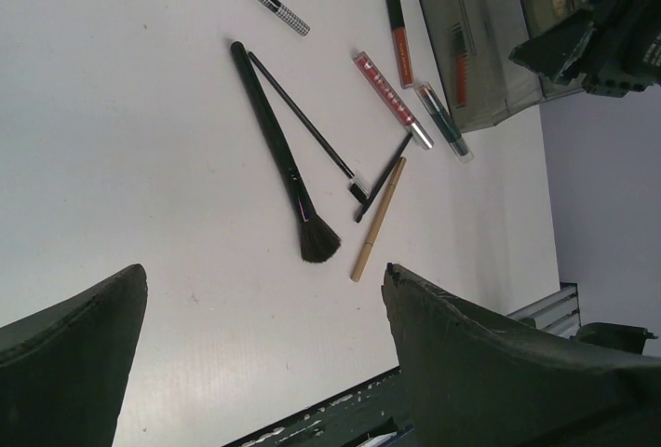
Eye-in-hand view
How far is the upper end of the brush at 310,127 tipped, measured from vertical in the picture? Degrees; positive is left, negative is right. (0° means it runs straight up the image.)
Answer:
40
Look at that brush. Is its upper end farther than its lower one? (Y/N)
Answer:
N
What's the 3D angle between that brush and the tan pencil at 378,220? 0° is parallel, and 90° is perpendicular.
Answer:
85 degrees
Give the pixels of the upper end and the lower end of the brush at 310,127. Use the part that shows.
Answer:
249,52 and 369,198
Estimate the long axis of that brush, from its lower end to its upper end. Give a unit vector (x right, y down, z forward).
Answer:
x=-0.58, y=-0.64, z=-0.51
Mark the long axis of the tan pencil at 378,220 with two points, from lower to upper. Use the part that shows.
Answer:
354,281 and 402,157
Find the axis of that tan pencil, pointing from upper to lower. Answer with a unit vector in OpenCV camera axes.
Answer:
x=-0.36, y=0.82, z=-0.44
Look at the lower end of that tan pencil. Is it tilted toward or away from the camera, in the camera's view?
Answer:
toward
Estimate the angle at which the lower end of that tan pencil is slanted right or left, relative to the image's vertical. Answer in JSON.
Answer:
{"direction": "left", "degrees": 21}
